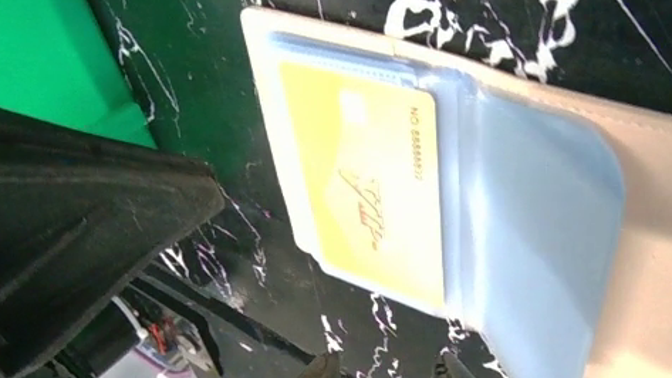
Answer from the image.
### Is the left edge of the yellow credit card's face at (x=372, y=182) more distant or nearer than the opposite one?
More distant

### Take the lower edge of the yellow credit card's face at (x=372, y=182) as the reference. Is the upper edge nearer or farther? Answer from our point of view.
Nearer

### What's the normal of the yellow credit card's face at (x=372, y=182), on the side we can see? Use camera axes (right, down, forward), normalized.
(-0.59, 0.56, -0.58)

